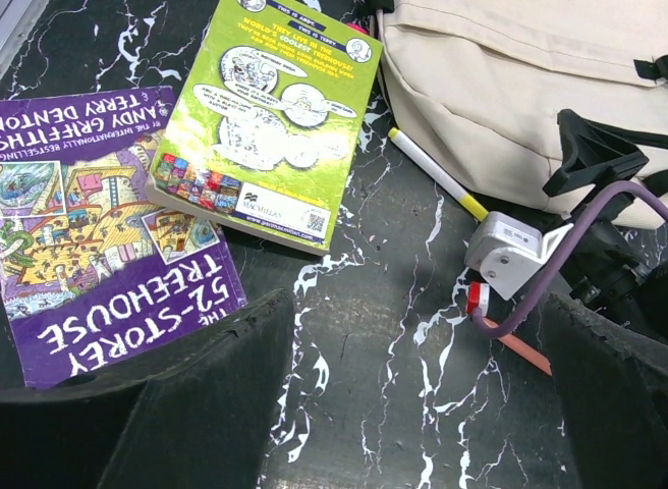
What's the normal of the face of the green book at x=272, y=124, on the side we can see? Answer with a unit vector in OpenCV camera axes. x=0.29, y=-0.19, z=-0.94
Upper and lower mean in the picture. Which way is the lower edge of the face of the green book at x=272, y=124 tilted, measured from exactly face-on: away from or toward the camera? Toward
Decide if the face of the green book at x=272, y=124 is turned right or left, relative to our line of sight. Right
